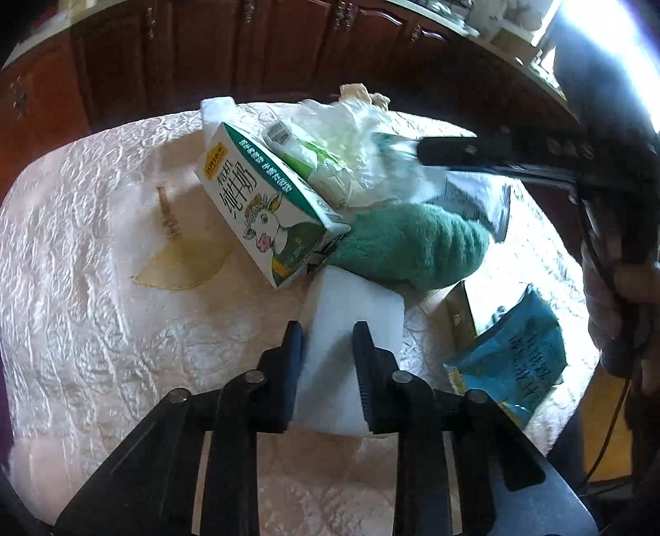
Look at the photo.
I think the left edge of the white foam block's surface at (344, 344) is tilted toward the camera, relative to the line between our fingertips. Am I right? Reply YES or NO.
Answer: YES
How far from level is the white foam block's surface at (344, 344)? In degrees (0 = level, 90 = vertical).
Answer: 13°
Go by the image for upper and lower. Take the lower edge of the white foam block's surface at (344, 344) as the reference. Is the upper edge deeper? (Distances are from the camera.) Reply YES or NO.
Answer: YES
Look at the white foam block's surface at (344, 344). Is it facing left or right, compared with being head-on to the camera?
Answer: Right
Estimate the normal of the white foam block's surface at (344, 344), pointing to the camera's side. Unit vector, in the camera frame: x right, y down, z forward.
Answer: x=0.43, y=-0.49, z=-0.76
